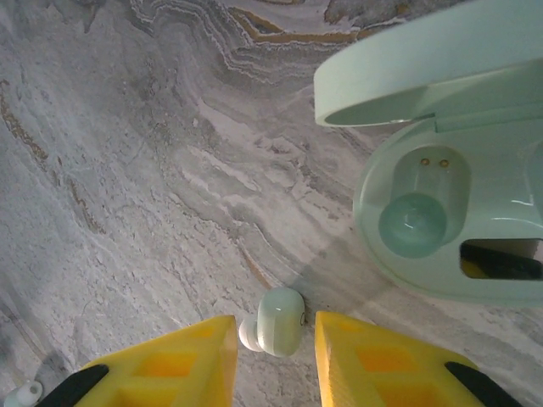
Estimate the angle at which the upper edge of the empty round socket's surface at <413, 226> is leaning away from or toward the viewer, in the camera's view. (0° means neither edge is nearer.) toward the viewer by 7°
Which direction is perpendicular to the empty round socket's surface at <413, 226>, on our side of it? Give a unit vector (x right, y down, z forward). (-0.48, 0.07, -0.87)
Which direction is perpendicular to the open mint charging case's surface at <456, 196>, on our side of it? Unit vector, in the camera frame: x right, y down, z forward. (-0.49, 0.07, -0.87)
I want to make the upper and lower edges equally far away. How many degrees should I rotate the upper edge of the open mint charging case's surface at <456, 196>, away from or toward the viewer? turn it away from the viewer by 3°
